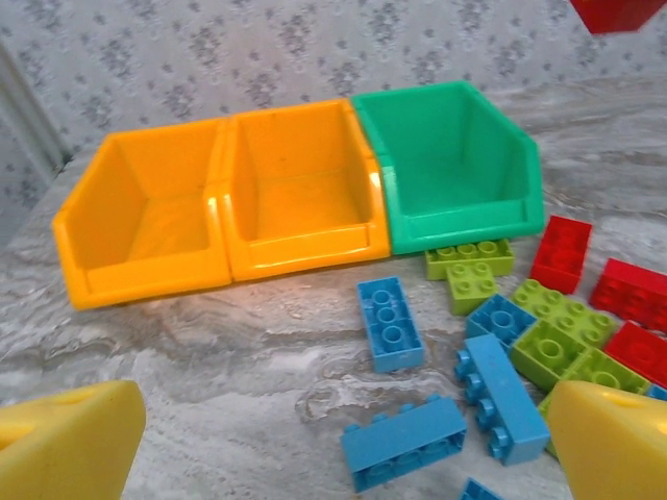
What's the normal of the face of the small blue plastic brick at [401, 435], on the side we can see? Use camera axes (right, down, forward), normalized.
[-0.11, -0.74, -0.67]

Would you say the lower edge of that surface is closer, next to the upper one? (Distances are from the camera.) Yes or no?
yes

